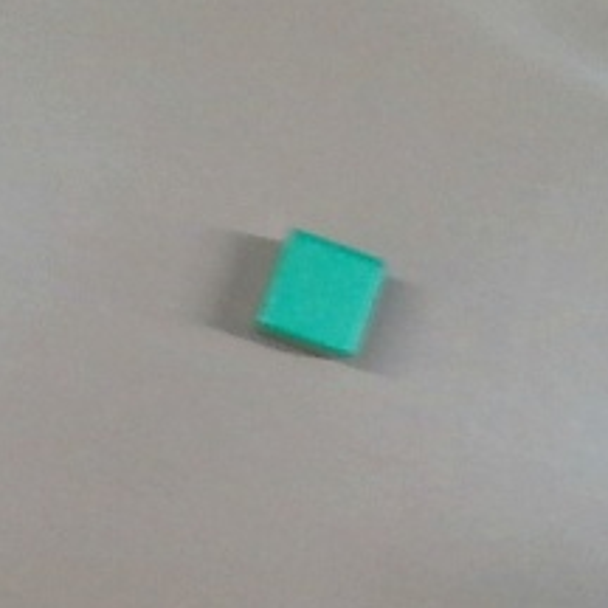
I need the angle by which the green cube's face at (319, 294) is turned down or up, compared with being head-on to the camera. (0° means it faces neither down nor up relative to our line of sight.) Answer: Up by 3°.
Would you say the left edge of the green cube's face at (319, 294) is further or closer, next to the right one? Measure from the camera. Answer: Closer.
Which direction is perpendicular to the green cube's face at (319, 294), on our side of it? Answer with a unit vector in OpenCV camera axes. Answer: (0.13, -0.04, -0.99)
